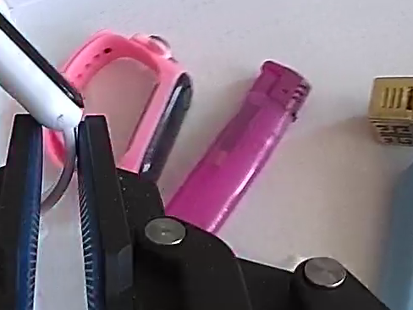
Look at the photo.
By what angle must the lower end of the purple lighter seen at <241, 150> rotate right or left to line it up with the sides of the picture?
Turn it right by 35°
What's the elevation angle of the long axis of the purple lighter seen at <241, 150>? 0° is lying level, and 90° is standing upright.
2°
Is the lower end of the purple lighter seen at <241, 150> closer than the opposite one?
Yes
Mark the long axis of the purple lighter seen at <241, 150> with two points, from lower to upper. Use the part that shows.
<183, 226> and <294, 71>
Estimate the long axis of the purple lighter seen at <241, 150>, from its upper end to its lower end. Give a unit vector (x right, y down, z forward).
[-0.58, 0.78, -0.23]
